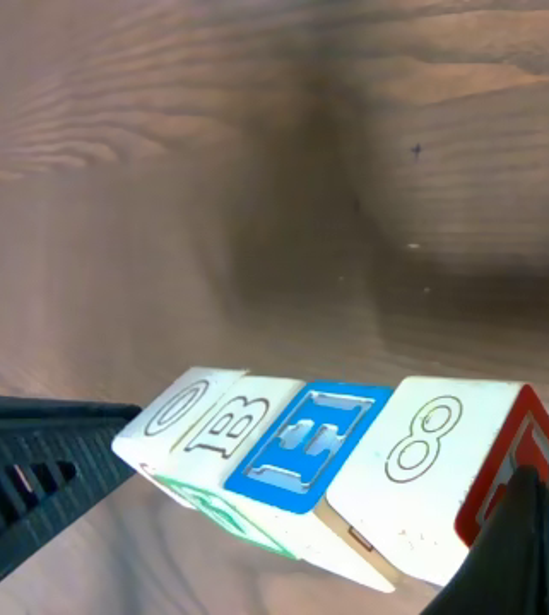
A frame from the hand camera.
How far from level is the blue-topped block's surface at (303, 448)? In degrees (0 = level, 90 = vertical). 45 deg
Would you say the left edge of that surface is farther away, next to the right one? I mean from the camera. yes
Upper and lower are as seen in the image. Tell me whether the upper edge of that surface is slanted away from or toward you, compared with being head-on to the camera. away from me
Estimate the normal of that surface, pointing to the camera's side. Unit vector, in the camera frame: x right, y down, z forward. [-0.60, -0.71, -0.38]
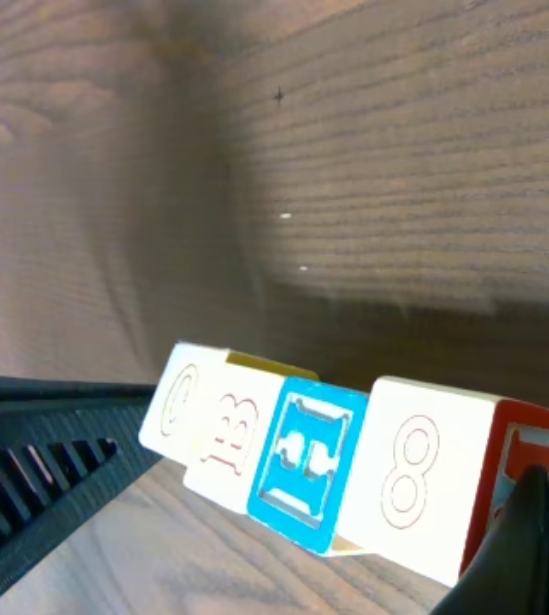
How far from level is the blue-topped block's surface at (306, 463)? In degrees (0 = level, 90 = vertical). 21 deg
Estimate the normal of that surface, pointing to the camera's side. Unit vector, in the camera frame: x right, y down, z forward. [-0.81, -0.27, -0.52]
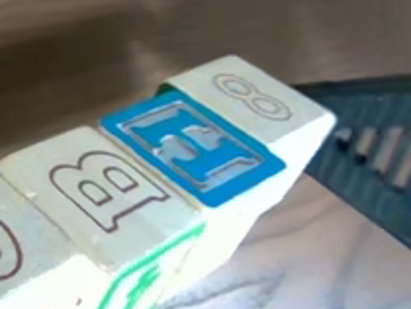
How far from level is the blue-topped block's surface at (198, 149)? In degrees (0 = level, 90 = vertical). 53 deg
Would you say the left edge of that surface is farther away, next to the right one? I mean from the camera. no
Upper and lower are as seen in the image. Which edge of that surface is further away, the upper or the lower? the upper edge
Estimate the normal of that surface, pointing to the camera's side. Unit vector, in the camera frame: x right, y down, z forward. [0.44, -0.71, -0.54]
